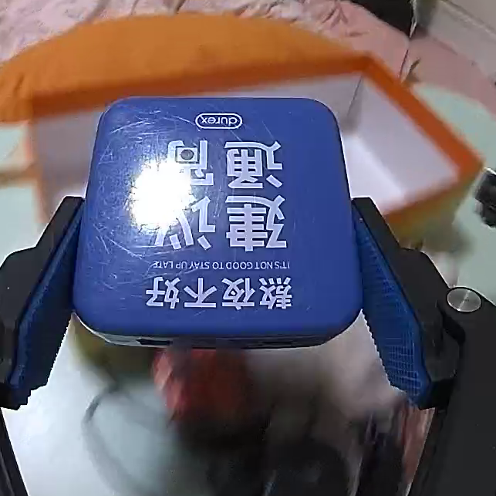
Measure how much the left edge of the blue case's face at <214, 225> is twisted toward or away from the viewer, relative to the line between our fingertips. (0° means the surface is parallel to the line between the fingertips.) 2 degrees away
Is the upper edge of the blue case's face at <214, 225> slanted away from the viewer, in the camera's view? yes
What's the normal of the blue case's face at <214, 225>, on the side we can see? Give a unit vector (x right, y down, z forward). x=0.05, y=-0.38, z=-0.92
